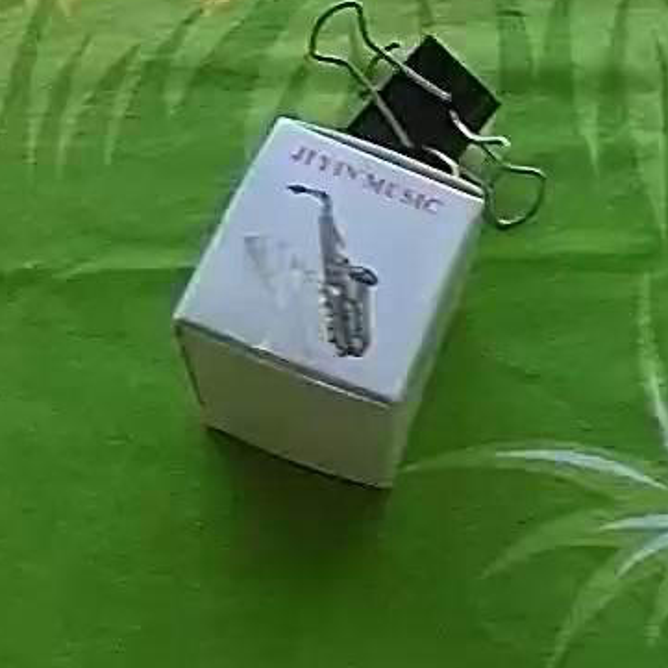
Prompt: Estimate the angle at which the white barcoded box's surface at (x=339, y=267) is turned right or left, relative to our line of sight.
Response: Right by 1 degree.

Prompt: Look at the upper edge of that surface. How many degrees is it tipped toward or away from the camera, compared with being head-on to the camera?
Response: Away from the camera by 28 degrees.

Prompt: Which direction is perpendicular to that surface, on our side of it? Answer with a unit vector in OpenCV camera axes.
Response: [0.01, -0.42, -0.91]

